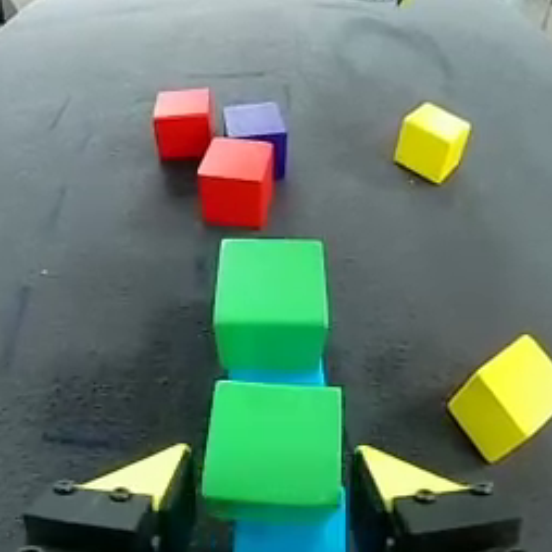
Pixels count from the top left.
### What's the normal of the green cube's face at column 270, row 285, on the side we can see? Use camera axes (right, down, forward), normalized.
(0.03, -0.63, -0.78)

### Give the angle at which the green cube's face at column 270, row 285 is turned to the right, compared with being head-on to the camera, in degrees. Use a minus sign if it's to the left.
1

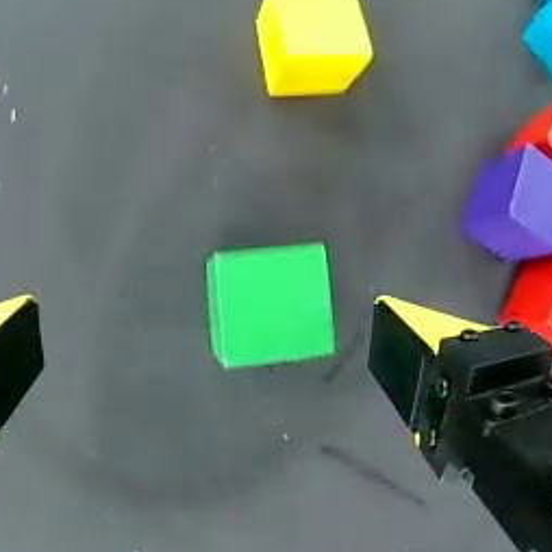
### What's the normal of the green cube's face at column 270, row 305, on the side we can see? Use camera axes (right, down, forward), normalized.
(0.19, -0.04, -0.98)

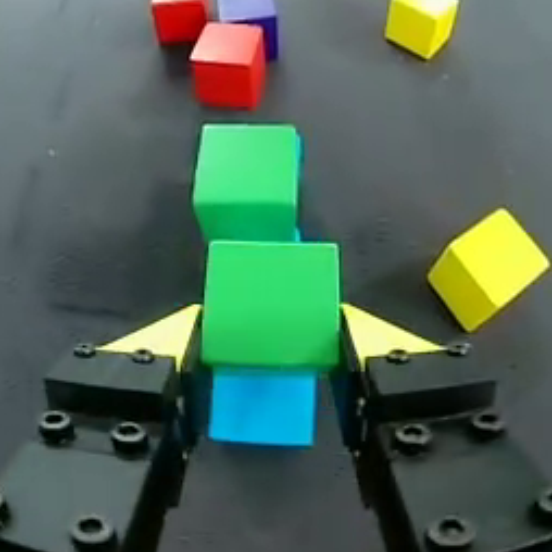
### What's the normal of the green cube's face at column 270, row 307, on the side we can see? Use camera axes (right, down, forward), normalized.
(0.01, -0.26, -0.97)

